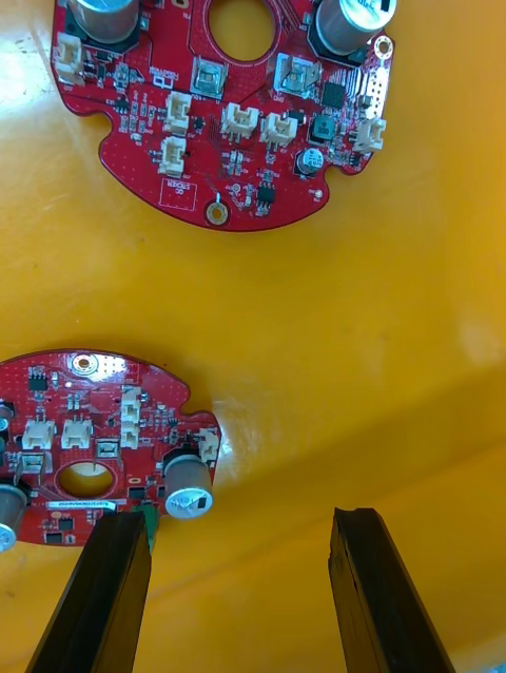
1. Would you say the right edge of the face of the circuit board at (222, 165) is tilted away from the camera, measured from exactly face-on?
yes
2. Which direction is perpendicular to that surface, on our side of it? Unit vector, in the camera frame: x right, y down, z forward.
[0.26, 0.21, -0.94]
